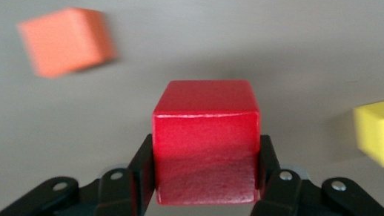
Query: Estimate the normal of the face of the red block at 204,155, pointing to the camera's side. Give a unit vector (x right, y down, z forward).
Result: x=-0.08, y=0.33, z=-0.94
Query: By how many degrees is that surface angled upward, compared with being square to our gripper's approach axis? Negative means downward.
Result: -1
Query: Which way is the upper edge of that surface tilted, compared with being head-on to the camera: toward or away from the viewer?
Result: Toward.
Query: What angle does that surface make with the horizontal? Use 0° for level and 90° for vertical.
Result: 4 degrees.
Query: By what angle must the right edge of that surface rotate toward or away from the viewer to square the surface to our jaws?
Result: Turn it 2 degrees toward the viewer.
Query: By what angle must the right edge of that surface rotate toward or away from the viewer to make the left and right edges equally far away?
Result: Turn it 2 degrees away from the viewer.
